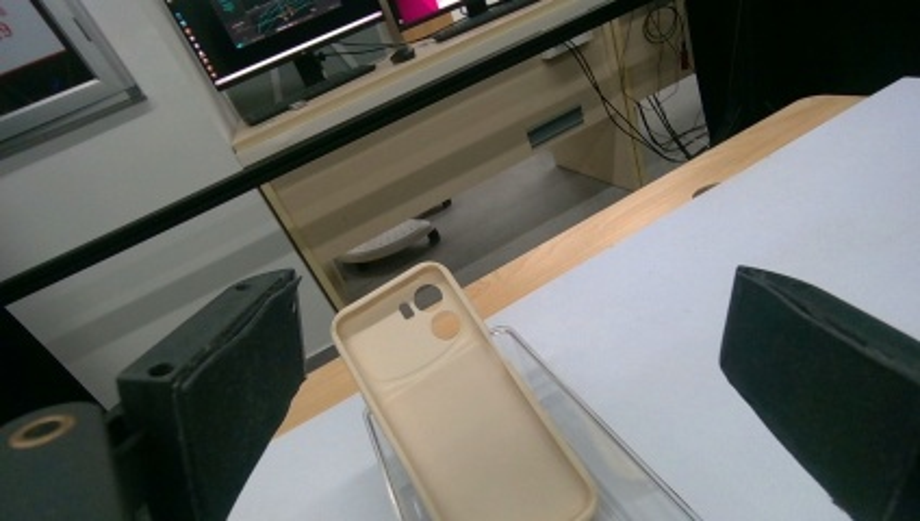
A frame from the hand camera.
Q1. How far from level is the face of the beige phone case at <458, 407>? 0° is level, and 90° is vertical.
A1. 39 deg

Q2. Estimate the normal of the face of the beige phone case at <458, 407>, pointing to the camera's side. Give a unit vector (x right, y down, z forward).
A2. [-0.05, -0.42, -0.91]

